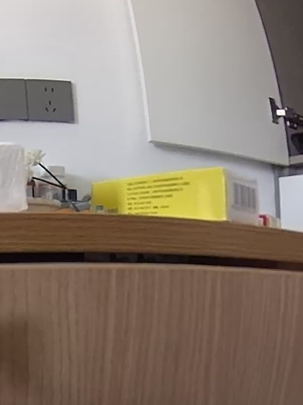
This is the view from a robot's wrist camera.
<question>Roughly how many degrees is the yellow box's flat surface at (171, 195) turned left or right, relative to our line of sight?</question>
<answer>41° left</answer>
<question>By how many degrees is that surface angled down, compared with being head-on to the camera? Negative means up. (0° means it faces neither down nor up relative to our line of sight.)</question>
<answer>-7</answer>
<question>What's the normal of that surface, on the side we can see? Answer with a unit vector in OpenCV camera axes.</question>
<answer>(-0.69, -0.08, -0.72)</answer>
